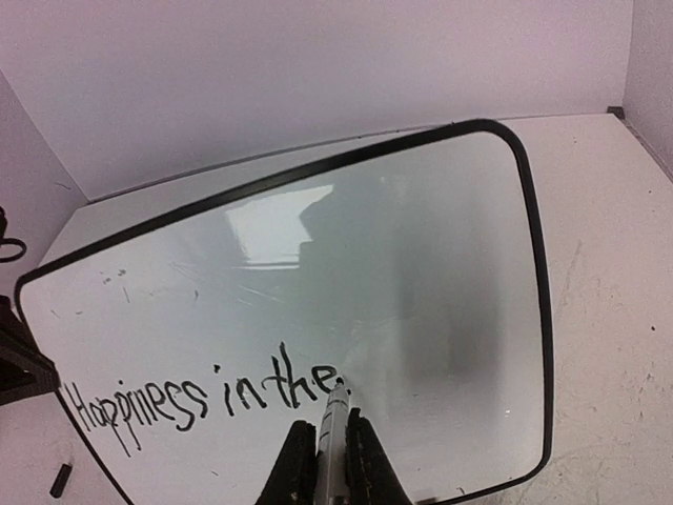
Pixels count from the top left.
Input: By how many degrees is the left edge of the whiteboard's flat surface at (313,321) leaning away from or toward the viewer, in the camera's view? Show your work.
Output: Normal (right, down, forward): [-0.05, 0.19, -0.98]
Result: 7 degrees away from the viewer
